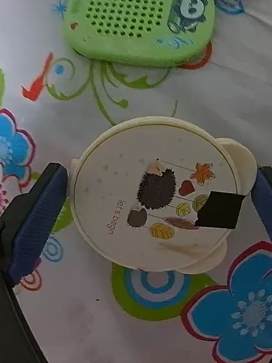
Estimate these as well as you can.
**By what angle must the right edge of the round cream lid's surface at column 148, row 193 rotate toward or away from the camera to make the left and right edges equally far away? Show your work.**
Normal (right, down, forward): x=-0.07, y=0.32, z=-0.95
Result: turn it 1° away from the camera

